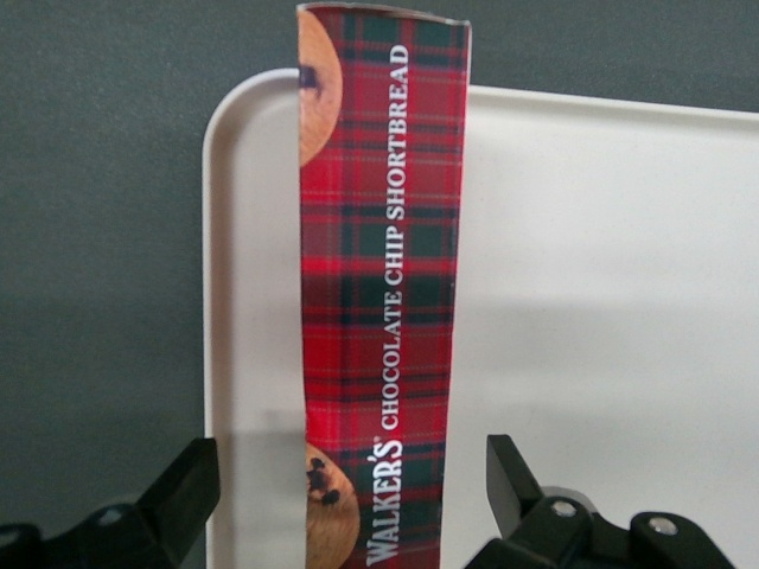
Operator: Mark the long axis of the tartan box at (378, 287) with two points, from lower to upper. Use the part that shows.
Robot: (372, 568) and (384, 4)
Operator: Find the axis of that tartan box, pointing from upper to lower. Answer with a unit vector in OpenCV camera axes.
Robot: (-0.02, 0.99, 0.14)
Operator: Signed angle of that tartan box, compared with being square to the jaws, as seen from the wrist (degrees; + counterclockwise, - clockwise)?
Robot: -2
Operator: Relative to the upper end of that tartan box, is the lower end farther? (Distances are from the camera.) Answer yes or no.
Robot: Yes.
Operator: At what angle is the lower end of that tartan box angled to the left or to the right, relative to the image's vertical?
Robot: Left by 1 degree.
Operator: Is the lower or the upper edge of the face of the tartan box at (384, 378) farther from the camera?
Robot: Lower.
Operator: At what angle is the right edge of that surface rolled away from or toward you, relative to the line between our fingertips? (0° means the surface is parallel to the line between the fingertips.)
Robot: Away by 8 degrees.
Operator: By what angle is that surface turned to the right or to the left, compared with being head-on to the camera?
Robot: Right by 9 degrees.
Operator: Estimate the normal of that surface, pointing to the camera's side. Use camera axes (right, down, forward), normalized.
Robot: (0.13, 0.12, -0.98)
